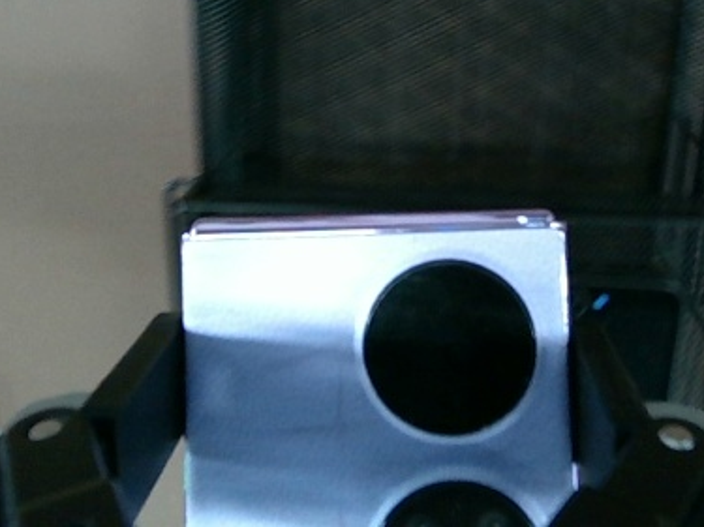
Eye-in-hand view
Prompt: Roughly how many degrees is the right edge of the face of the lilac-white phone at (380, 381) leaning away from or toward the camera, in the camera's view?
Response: Toward by 7°.

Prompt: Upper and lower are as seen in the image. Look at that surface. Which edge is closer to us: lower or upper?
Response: Upper.

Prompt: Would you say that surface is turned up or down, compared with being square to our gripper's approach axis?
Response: Up.

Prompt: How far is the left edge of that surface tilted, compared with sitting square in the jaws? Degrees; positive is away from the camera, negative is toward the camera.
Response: 3

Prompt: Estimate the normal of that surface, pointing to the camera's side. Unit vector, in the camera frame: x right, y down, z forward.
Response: x=-0.16, y=0.16, z=-0.97

